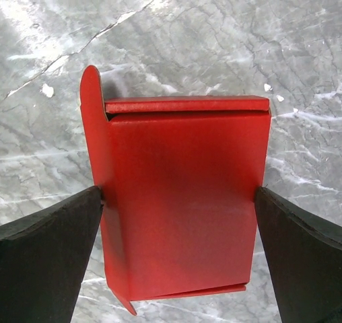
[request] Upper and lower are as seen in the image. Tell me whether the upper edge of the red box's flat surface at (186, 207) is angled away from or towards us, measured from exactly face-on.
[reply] towards us
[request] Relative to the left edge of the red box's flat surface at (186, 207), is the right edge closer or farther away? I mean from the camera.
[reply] farther away
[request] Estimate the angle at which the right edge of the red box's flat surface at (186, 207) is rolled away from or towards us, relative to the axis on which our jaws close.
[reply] away from us by 9 degrees
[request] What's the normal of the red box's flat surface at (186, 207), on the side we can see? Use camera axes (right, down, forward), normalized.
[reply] [0.09, 0.38, -0.92]
